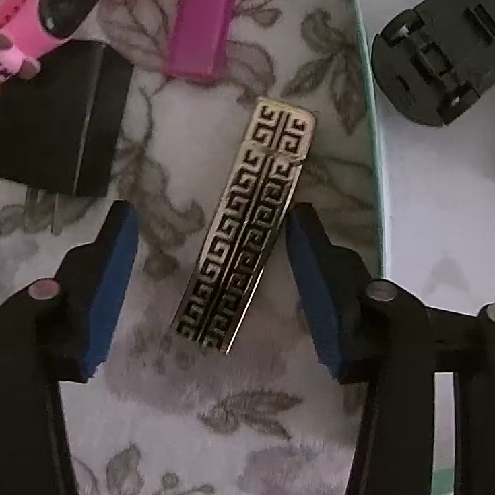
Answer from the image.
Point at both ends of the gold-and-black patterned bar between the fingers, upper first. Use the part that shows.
(286,102) and (200,347)
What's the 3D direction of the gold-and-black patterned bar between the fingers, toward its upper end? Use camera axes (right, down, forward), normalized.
x=0.32, y=-0.94, z=-0.08
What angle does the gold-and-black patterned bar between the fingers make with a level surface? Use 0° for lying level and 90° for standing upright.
3 degrees
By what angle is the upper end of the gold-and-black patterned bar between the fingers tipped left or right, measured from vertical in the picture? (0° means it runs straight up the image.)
Right by 19 degrees
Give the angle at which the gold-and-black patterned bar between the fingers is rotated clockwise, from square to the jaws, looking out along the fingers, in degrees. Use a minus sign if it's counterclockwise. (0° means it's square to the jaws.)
21
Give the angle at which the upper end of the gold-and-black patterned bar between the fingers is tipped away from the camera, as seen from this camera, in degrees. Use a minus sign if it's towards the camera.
-2
